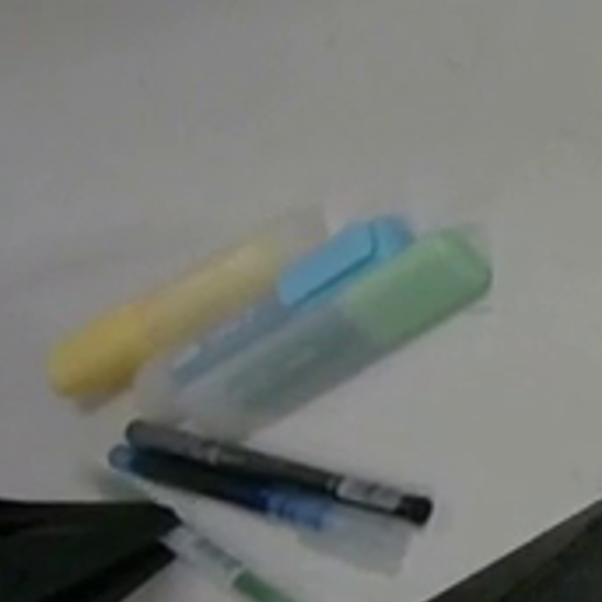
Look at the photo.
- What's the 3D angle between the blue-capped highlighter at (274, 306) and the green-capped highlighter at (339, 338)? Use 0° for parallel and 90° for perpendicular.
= 2°
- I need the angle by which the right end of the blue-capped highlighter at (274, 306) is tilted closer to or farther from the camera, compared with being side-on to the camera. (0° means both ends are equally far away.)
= 37° closer
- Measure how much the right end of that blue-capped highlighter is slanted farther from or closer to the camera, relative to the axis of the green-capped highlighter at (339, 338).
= 0°
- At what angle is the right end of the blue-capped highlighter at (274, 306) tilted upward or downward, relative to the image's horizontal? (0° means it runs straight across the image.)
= 35° up
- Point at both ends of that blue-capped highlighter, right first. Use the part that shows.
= (404, 217) and (134, 403)
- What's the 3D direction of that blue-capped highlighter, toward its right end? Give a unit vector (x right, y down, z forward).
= x=0.64, y=-0.49, z=-0.58
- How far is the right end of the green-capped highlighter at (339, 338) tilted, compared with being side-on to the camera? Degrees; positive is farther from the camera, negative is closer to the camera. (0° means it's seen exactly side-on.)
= -35
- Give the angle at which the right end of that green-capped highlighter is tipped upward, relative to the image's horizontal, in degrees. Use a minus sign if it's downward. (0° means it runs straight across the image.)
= 31
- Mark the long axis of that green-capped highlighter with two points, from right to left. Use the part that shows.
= (486, 250) and (180, 434)
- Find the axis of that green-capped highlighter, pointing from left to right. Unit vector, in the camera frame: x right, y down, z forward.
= x=0.67, y=-0.46, z=-0.58
